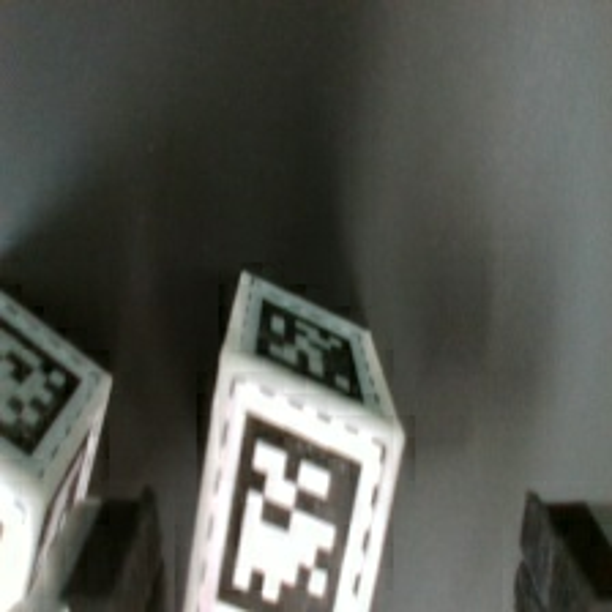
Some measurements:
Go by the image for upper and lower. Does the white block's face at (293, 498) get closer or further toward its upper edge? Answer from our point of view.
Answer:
Closer
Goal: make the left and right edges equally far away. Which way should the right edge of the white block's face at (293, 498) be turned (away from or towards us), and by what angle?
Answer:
Turn it 1 degree towards us
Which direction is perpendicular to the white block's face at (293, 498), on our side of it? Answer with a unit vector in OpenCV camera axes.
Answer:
[0.05, 0.26, -0.97]
